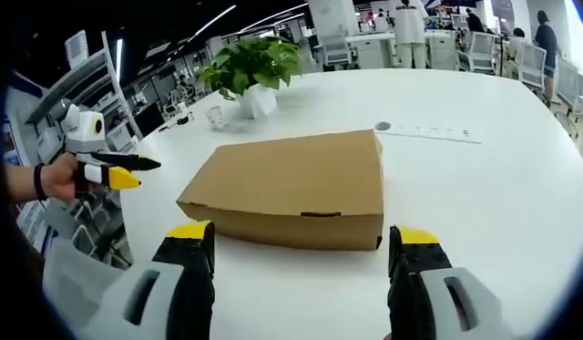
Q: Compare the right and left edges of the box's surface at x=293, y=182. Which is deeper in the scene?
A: Left.
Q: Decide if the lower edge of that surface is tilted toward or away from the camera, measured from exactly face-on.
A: Toward.
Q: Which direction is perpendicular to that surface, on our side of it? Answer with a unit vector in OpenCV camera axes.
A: x=-0.29, y=-0.74, z=-0.61
